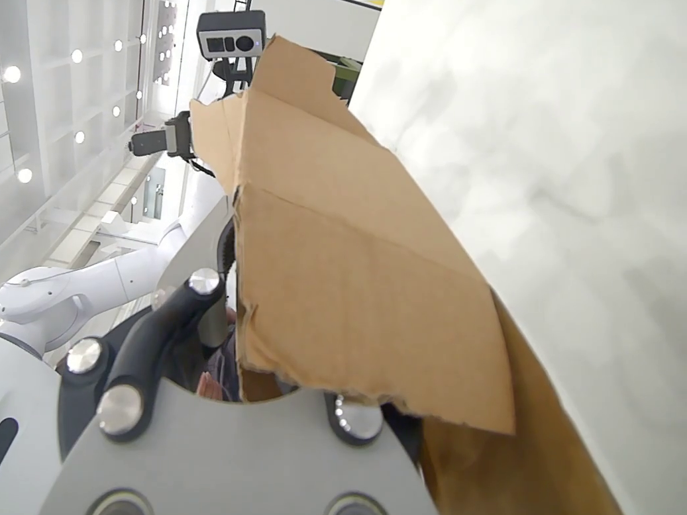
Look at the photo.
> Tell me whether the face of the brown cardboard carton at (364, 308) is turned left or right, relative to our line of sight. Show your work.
Normal (right, down, forward): (0.53, -0.44, -0.73)
Result: Right.
